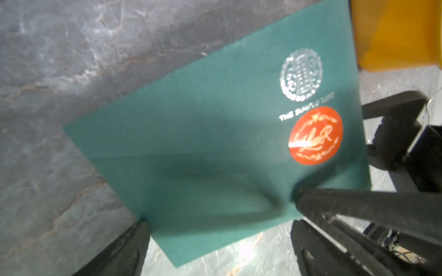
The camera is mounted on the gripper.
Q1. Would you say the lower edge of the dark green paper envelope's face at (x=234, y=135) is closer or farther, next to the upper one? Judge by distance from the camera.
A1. farther

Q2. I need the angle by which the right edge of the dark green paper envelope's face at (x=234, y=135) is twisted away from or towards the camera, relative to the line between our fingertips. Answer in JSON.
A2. {"direction": "away", "degrees": 6}

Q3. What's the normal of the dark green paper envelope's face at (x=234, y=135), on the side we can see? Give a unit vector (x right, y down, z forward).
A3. (0.11, 0.32, -0.94)

